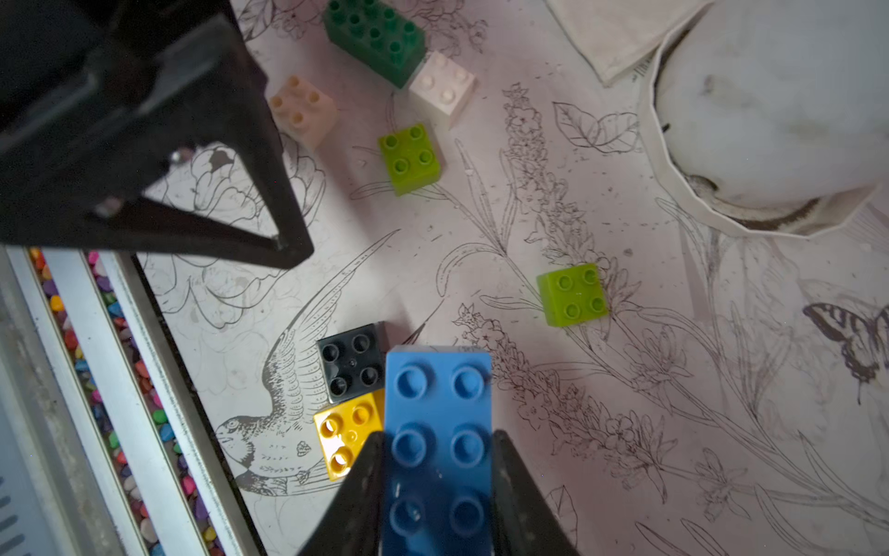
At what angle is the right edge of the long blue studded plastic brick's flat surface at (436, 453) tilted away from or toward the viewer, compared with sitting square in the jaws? 2 deg away
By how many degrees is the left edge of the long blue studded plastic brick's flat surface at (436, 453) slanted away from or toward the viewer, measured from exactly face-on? 2 deg toward
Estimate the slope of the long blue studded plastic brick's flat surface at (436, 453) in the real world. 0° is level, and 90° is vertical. 7 deg
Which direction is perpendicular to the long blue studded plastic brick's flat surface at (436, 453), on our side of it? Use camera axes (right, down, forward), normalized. x=0.06, y=-0.22, z=-0.97
